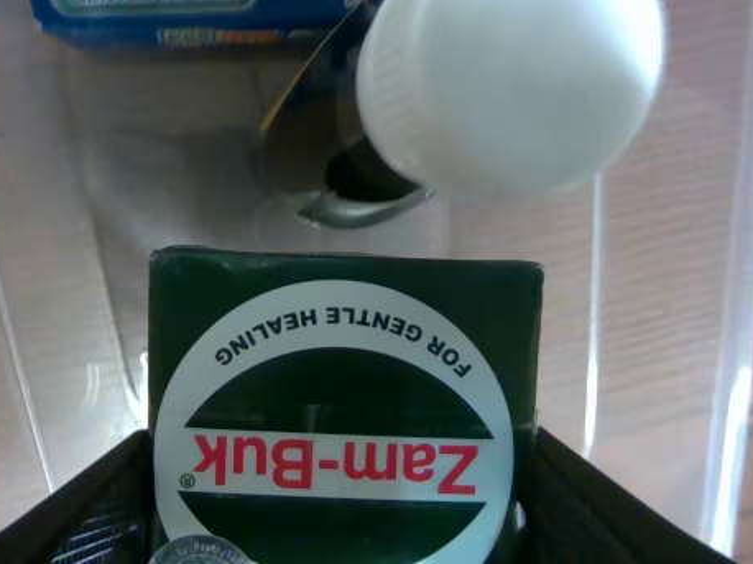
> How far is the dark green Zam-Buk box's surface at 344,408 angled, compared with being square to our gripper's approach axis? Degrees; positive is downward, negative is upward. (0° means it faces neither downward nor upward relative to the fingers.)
-27
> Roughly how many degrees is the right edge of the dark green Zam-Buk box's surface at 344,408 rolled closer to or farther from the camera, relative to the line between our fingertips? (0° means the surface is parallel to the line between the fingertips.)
0 deg.
